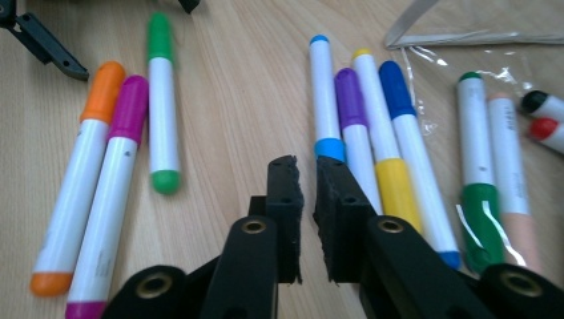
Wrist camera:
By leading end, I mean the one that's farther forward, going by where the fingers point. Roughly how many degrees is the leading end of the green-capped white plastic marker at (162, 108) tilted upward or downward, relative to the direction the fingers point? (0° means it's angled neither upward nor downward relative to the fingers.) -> 46° upward
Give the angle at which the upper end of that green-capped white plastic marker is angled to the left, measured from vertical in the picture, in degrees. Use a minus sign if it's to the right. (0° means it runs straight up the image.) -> 2
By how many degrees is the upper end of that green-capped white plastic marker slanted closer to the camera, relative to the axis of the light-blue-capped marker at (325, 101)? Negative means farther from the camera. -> -4
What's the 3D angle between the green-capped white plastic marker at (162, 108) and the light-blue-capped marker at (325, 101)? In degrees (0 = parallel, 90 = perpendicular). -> 12°
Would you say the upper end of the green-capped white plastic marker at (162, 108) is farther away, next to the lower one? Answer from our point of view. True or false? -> true
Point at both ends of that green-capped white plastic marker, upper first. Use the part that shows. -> (158, 13) and (165, 193)
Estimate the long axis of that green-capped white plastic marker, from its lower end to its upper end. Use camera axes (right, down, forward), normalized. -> x=-0.21, y=-0.88, z=0.43
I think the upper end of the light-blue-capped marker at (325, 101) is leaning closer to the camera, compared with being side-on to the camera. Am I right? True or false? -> false
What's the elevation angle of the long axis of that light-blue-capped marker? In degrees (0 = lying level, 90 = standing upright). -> 1°
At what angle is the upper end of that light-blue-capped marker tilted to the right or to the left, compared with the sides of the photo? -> 5° to the left
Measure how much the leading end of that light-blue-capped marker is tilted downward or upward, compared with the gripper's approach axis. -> 45° upward
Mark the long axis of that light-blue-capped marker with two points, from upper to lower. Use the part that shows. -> (319, 34) and (330, 162)
